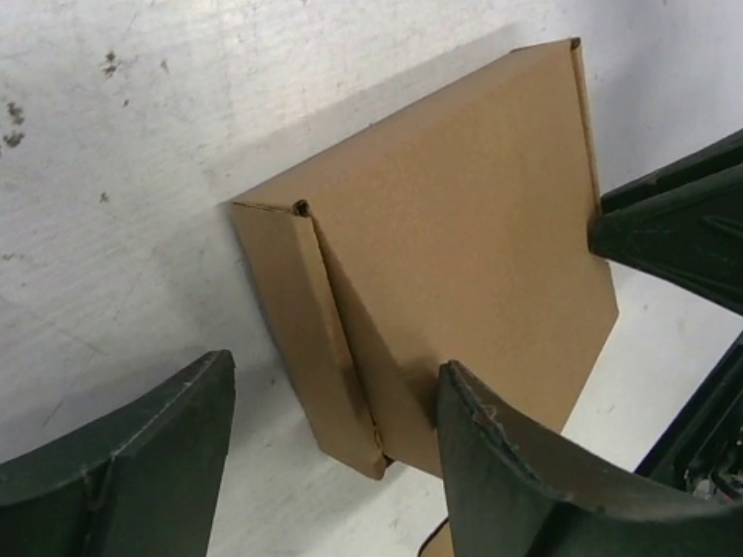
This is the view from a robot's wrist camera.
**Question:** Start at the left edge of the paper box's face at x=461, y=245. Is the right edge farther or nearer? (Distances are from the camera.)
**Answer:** farther

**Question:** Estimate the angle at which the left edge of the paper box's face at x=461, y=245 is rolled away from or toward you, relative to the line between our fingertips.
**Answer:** 43° toward me

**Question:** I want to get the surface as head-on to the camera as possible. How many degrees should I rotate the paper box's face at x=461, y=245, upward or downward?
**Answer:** turn it 5° downward

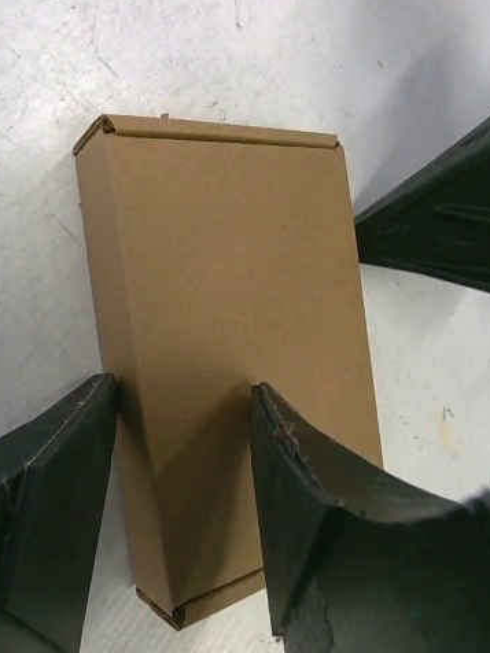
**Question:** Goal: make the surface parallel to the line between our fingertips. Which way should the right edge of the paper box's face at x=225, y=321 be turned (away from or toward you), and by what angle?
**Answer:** turn it 30° toward me

